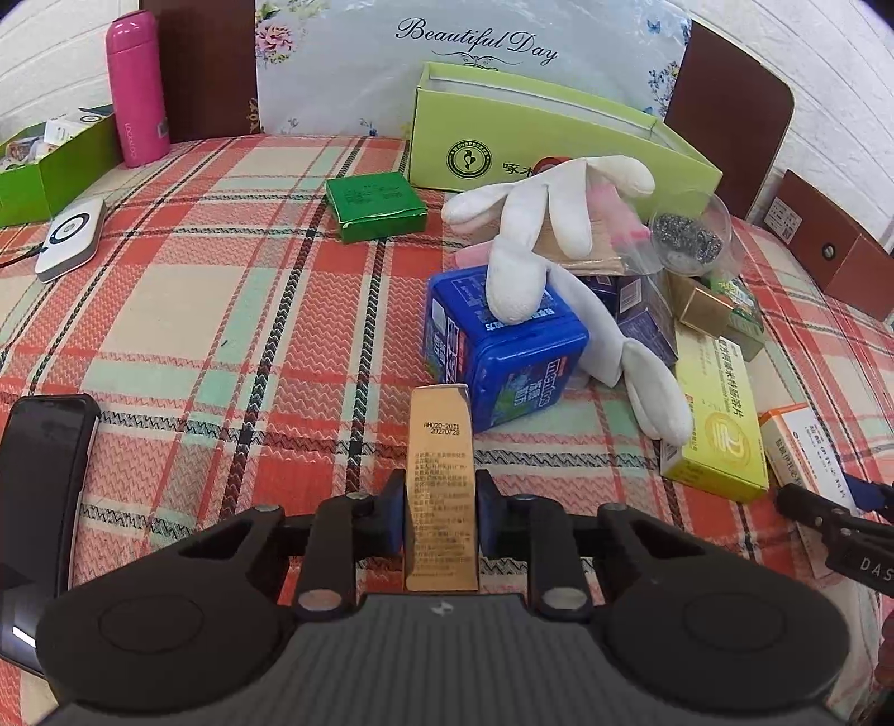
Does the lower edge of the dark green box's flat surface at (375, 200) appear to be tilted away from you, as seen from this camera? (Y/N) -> N
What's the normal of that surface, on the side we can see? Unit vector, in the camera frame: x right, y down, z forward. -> [0.15, -0.58, -0.80]
